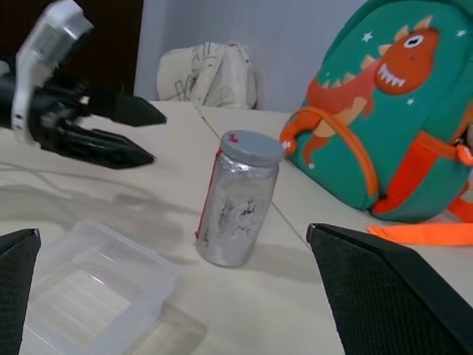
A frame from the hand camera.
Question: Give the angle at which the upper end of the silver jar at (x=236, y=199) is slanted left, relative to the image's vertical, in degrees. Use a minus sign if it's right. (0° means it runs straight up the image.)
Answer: -15

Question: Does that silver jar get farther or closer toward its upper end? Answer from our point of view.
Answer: closer

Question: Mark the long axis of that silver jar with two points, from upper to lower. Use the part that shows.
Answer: (x=254, y=132) and (x=218, y=265)

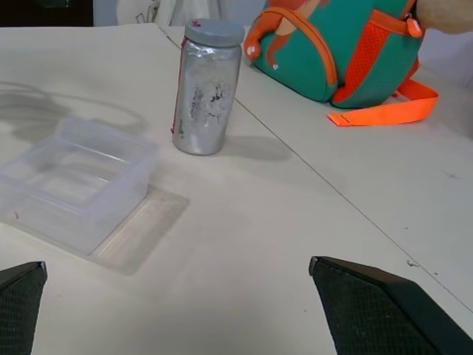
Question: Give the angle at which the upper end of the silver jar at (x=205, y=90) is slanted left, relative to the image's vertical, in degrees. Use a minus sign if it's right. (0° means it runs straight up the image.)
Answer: -11

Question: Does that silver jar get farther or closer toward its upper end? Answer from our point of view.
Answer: closer

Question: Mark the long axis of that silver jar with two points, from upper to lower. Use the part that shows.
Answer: (x=219, y=20) and (x=192, y=154)

